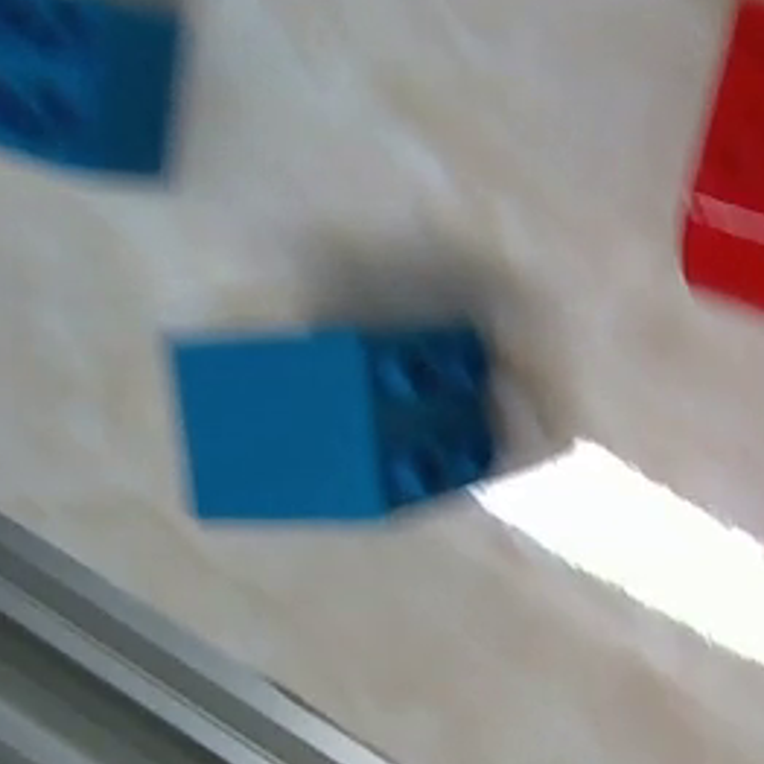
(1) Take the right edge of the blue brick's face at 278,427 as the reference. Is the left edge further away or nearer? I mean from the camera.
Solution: further away
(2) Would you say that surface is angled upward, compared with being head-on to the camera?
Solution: no
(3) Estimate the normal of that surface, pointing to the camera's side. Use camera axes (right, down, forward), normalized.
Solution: (-0.60, 0.10, -0.80)
